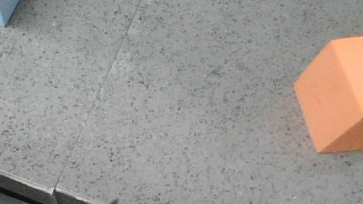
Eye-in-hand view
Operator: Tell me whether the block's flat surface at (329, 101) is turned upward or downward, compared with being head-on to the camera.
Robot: down
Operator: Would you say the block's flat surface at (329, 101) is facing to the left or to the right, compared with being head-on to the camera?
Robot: left
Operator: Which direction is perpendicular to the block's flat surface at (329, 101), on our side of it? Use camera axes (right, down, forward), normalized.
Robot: x=-0.96, y=0.09, z=-0.27
